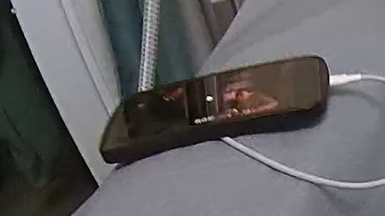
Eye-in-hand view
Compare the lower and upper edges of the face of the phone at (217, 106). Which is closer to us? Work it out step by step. Normal (right, down, forward): x=-0.28, y=-0.82, z=-0.49
Result: The lower edge.
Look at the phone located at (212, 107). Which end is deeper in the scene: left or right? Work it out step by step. Ends: right (330, 83); left (98, 140)
Axis, left to right (right, down, forward): x=0.96, y=-0.19, z=-0.22
Result: The left end.
